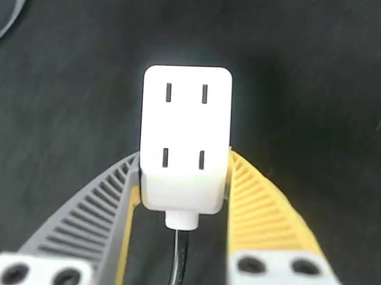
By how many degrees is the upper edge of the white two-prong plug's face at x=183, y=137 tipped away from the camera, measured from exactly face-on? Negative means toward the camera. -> -5
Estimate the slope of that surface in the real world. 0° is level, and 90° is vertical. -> 7 degrees.
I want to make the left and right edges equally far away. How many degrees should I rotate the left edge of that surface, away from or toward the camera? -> Turn it toward the camera by 3 degrees.
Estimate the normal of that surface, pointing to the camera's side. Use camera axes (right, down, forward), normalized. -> x=-0.04, y=0.10, z=-0.99
